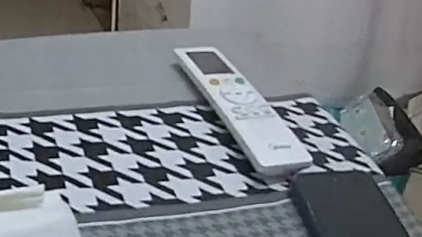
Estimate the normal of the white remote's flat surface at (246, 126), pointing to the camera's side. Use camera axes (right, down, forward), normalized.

x=0.14, y=-0.84, z=-0.52

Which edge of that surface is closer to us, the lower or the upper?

Lower.

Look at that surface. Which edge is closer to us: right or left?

Left.

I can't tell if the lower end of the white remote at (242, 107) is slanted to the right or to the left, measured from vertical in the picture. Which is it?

Right.

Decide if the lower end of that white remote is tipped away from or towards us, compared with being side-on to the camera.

Towards.

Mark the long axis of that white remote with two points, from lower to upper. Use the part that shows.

(294, 179) and (184, 40)

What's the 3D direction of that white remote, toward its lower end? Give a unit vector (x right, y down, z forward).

x=0.39, y=0.53, z=-0.75

